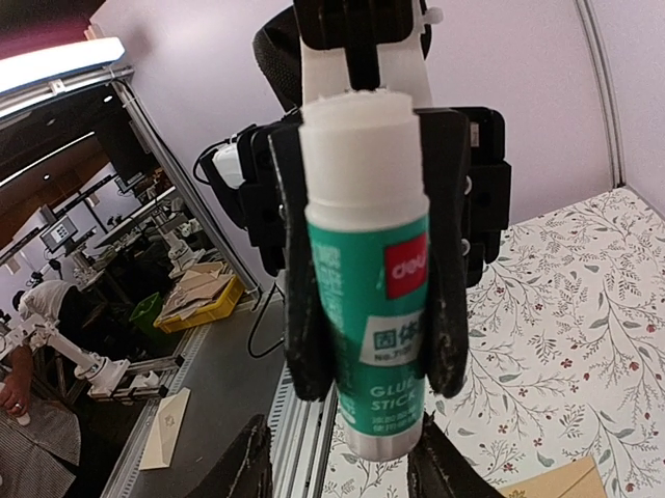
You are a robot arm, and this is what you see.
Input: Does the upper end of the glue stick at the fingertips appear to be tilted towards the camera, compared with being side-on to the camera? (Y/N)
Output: Y
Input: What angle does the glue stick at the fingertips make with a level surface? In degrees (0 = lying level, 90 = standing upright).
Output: 69°
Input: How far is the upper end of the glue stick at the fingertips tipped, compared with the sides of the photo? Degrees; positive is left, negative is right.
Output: 4
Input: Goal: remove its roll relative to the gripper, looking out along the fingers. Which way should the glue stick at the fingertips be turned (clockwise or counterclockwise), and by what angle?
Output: turn it clockwise by 5°
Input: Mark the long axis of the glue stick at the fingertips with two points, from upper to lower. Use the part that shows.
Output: column 359, row 92 and column 382, row 460
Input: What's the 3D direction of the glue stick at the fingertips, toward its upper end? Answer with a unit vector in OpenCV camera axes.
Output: (-0.11, -0.91, -0.40)
